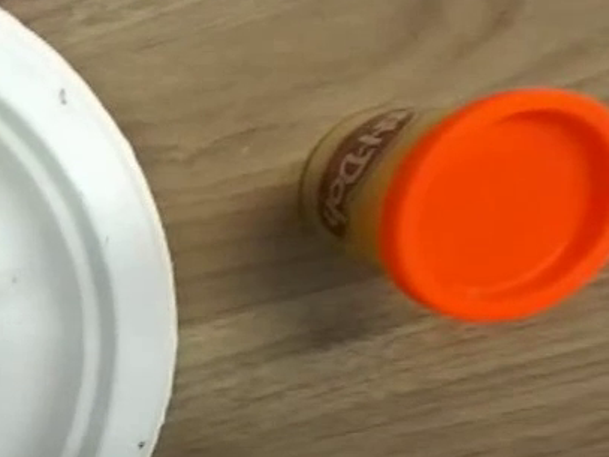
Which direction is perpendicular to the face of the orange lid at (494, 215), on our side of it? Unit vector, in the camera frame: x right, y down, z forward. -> [0.54, 0.19, -0.82]
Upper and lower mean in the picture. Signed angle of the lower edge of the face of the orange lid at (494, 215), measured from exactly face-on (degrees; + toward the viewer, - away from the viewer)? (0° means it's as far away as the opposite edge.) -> -14
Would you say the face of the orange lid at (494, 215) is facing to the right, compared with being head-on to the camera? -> Yes.
